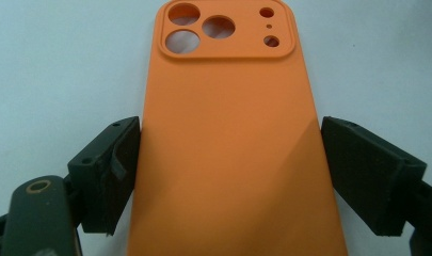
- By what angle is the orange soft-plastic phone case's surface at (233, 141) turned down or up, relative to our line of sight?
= 20 deg up
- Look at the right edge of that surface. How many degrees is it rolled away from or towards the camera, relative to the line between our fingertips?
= 0 deg
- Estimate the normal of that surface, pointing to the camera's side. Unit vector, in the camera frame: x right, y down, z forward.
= (0.03, -0.39, -0.92)
